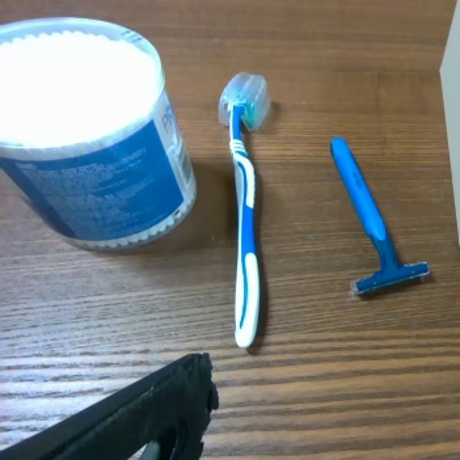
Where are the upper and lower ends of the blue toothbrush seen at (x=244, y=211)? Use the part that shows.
(x=238, y=72) and (x=251, y=346)
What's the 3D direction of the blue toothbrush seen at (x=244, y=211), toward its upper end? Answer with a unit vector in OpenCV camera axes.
(-0.02, -0.83, 0.56)
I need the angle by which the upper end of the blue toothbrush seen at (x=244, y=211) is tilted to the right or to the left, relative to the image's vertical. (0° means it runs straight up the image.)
Left by 3 degrees.
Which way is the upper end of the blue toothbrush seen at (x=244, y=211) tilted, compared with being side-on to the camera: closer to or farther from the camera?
Farther.
